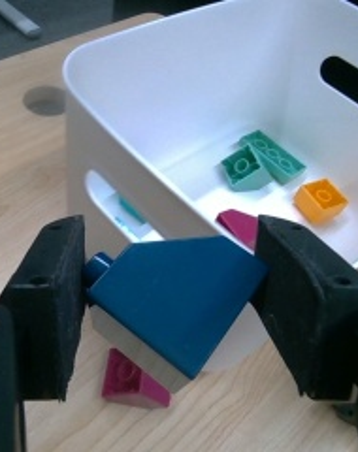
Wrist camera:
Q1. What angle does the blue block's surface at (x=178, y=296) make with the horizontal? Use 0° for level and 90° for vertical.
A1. 9 degrees

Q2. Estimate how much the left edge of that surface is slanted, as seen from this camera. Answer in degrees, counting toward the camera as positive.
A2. 6

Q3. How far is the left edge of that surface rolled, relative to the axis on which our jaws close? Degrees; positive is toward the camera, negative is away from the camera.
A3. 0

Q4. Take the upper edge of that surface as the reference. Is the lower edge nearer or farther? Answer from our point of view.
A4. nearer

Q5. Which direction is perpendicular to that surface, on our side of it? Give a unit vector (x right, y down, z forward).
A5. [0.10, -0.57, -0.82]

